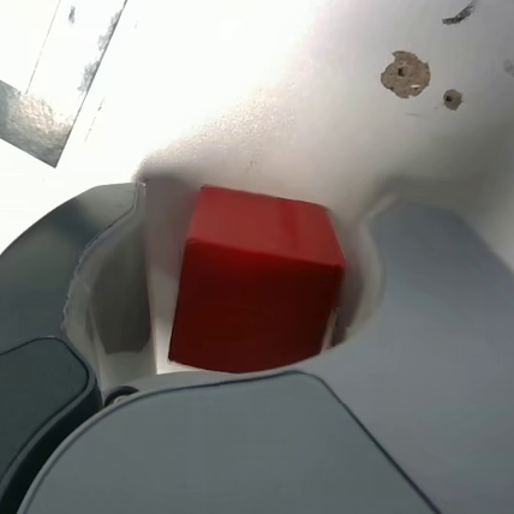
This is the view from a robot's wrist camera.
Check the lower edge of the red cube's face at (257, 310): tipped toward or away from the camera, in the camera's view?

Away

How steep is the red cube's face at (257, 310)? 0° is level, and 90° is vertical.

8°

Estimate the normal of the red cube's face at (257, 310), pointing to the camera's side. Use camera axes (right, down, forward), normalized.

(0.04, 0.35, -0.94)

